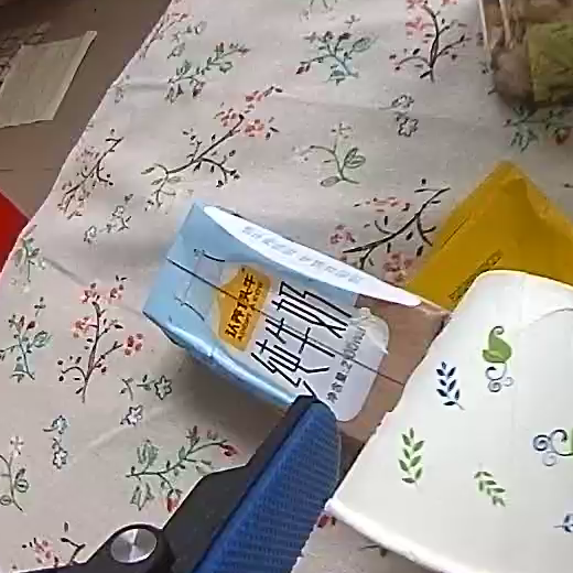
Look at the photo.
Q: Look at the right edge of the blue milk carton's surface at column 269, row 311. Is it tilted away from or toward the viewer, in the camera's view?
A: toward
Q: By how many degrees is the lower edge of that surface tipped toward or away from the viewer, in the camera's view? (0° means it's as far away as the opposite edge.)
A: 13° toward
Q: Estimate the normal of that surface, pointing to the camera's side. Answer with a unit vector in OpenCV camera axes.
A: x=-0.57, y=-0.22, z=-0.79
